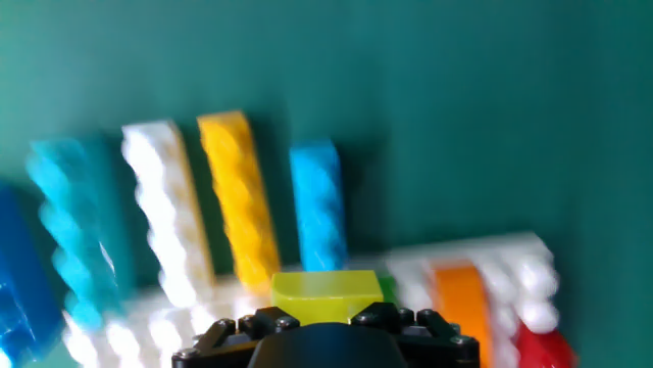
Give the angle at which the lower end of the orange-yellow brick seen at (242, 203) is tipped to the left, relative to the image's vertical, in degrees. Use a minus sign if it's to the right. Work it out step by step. Ends: lower (264, 292); upper (220, 112)
Result: -14
